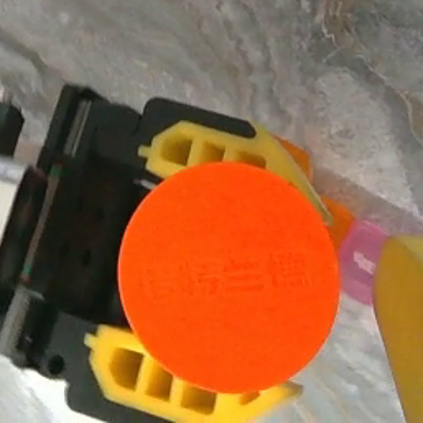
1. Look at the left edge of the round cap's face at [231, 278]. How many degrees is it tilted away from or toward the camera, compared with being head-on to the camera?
Toward by 3 deg.
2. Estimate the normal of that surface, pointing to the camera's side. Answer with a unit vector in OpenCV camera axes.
(0.03, -0.09, -1.00)
